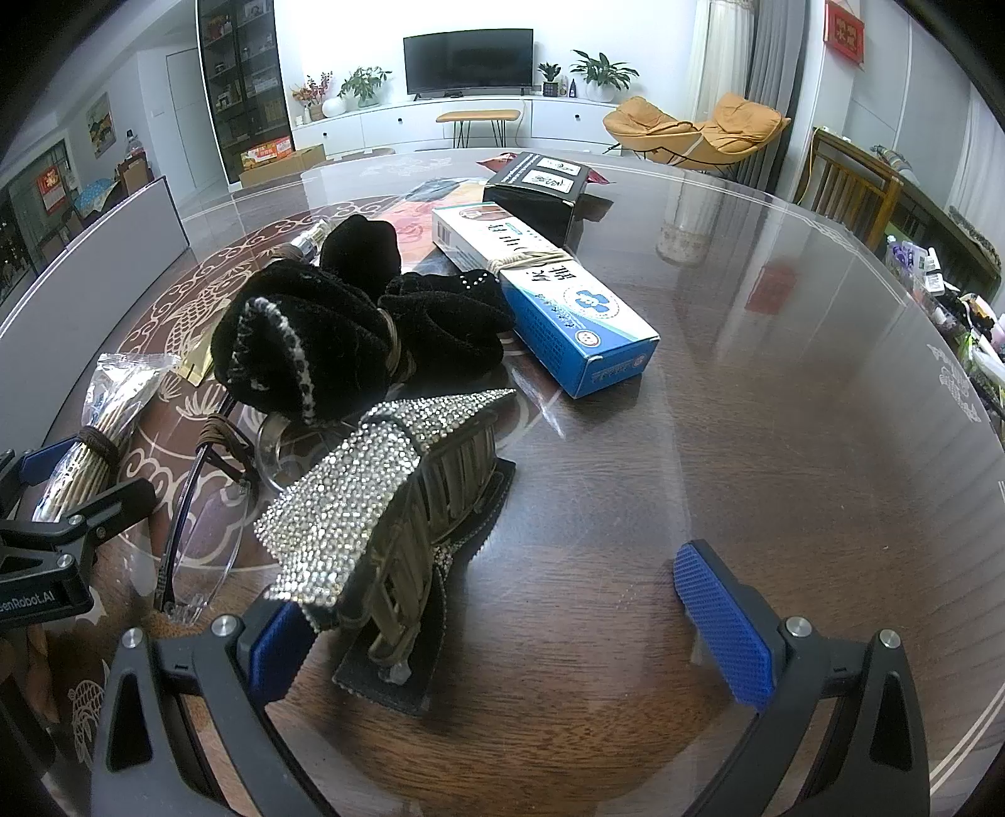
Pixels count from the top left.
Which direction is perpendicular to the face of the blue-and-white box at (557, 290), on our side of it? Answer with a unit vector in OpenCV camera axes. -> [0.09, -0.62, -0.78]
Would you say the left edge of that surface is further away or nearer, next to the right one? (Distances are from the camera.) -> nearer
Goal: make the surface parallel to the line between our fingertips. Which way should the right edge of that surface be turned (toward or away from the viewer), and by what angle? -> turn it toward the viewer by 6 deg
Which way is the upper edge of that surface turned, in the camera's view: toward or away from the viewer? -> away
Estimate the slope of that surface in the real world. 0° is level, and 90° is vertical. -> 6 deg
